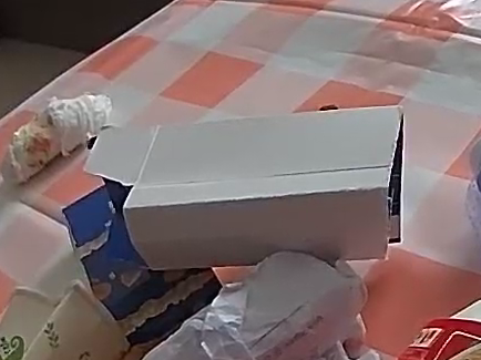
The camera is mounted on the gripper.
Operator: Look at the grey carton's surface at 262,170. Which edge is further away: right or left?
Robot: the left edge
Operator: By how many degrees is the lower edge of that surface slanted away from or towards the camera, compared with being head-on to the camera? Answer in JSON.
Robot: {"direction": "towards", "degrees": 50}
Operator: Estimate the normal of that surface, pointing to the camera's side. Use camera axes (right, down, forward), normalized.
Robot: (-0.25, -0.74, -0.62)
